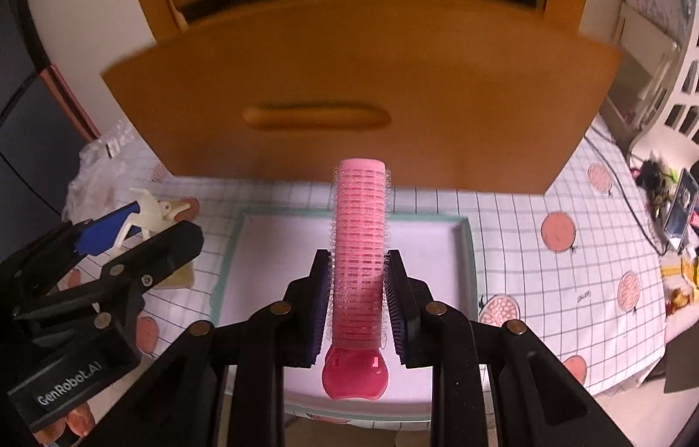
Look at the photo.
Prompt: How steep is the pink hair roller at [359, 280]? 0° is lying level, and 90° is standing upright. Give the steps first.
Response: Ends: upper [363, 159]; lower [354, 400]
Axis, lower to upper (right, down, forward): x=0.04, y=-1.00, z=0.07
Up: x=-0.10, y=-0.46, z=-0.88
Result: 23°

